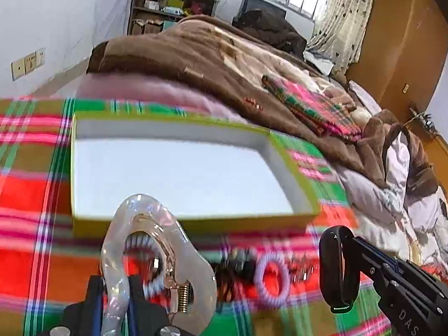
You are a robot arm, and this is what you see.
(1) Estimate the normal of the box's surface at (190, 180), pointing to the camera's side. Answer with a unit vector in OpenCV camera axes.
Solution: x=0.39, y=-0.72, z=-0.58
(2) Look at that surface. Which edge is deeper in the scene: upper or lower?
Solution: the upper edge
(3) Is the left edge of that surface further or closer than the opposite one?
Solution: closer
